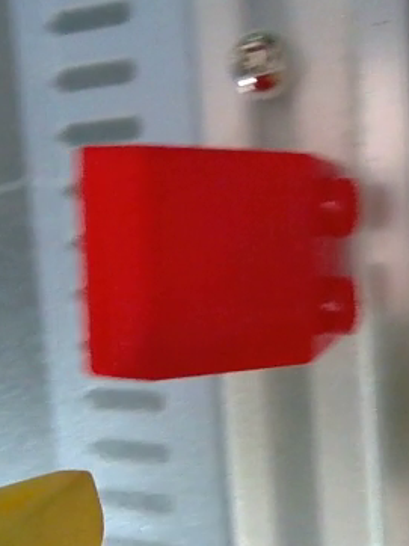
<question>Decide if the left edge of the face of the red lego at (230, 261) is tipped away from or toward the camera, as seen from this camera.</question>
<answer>Toward</answer>
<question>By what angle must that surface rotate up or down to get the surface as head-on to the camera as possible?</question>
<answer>Turn it 2 deg up</answer>
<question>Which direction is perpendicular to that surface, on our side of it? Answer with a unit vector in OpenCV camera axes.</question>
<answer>[0.34, 0.05, -0.94]</answer>
